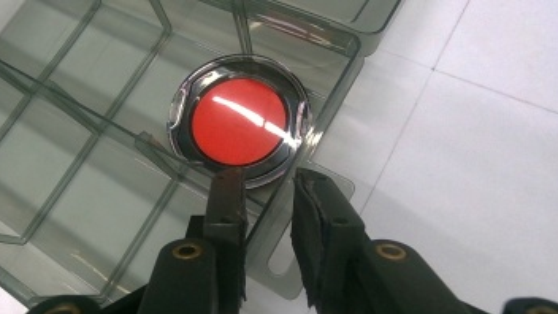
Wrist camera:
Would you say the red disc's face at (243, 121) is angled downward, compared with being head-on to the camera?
No
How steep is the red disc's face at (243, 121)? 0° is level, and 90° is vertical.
1 deg
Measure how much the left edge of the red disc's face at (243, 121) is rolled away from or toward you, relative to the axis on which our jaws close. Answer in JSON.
{"direction": "away", "degrees": 9}
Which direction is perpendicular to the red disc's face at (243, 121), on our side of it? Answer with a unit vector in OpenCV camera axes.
[-0.05, -0.33, -0.94]
